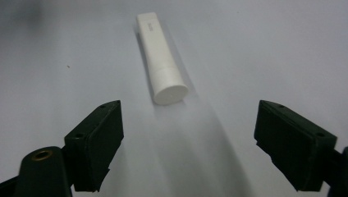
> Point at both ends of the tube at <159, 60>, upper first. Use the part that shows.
<144, 13> and <173, 103>
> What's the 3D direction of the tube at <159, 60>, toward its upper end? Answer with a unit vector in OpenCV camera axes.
(-0.27, -0.83, 0.49)
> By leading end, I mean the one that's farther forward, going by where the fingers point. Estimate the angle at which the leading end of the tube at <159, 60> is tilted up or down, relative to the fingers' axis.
41° up
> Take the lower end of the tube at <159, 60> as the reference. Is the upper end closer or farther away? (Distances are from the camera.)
farther away
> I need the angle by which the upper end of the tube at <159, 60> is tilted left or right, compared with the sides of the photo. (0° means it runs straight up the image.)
17° left
